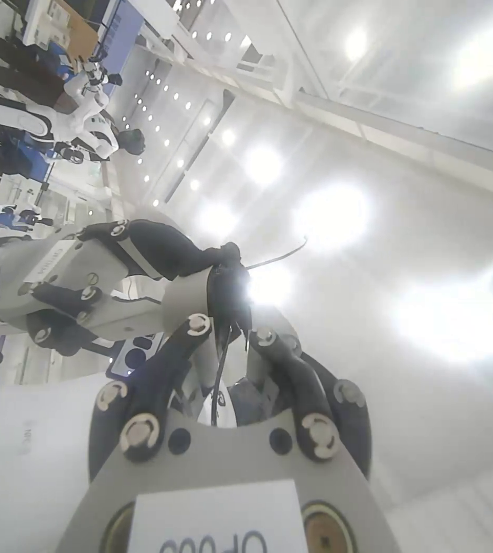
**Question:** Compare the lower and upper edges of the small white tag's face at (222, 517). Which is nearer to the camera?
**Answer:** The lower edge.

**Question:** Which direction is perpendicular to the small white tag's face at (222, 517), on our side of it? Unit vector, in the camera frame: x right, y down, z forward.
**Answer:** [0.03, -0.86, -0.51]

